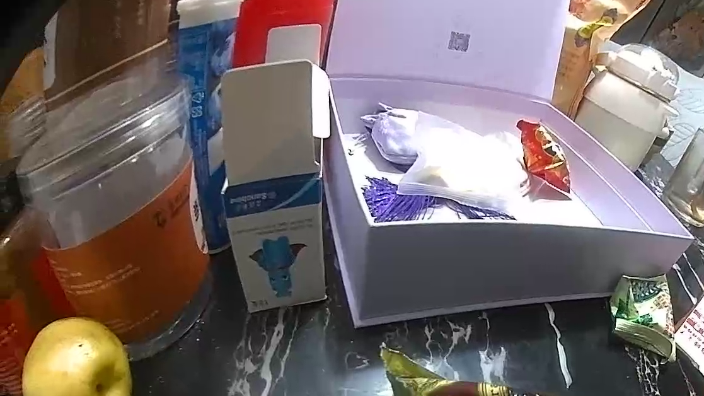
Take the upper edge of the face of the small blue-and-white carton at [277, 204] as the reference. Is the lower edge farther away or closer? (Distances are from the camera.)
Farther away.
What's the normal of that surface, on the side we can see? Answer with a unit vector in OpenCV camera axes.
[0.13, 0.54, -0.83]
